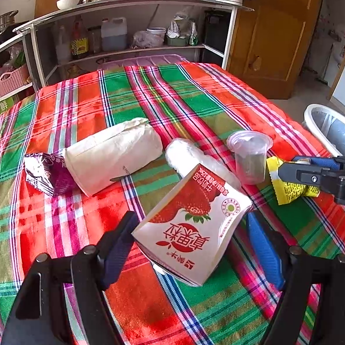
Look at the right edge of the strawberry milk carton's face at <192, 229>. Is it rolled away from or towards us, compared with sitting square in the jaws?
away
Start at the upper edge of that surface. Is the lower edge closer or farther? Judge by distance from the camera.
closer
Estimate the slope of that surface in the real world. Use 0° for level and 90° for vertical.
7°
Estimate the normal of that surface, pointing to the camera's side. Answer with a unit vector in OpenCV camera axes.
[0.12, -0.54, -0.83]
